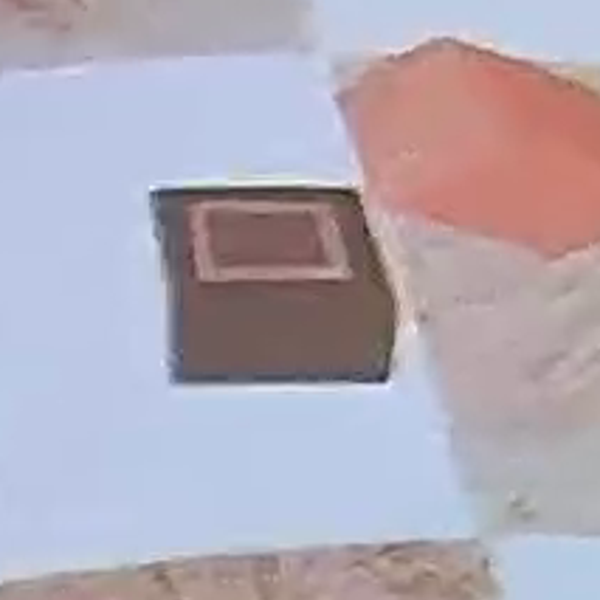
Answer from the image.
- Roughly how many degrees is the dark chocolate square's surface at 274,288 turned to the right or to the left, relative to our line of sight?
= 7° right
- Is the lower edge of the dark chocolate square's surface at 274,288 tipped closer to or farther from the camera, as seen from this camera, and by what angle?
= 42° closer
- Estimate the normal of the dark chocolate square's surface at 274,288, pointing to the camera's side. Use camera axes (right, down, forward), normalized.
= [0.10, -0.66, -0.74]
